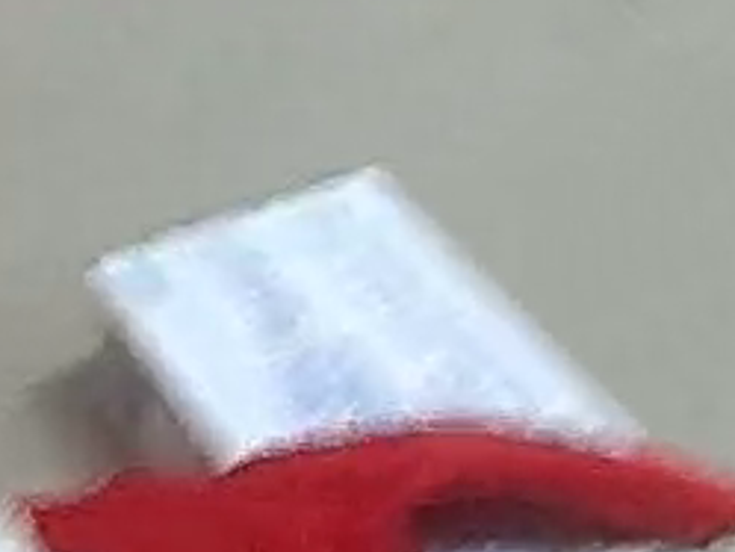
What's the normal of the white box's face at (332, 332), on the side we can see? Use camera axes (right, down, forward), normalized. (0.00, -0.80, -0.61)
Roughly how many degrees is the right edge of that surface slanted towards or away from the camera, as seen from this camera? 1° towards
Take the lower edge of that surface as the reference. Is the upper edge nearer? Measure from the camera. nope
